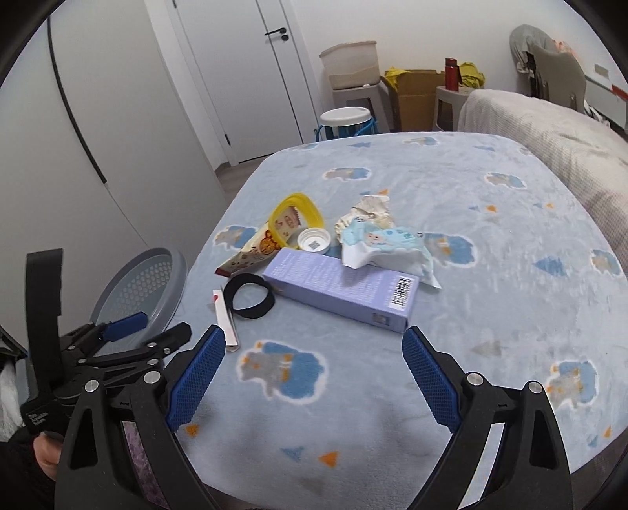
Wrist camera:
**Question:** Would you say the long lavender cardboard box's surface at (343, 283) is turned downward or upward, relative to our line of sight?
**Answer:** Up.

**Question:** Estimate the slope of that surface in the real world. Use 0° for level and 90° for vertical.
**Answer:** 0 degrees.

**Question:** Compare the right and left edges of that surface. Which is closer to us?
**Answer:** Right.

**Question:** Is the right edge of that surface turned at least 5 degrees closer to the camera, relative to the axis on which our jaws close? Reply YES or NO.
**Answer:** YES

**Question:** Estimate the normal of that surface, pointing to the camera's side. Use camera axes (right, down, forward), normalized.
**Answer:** [-0.24, -0.68, -0.69]

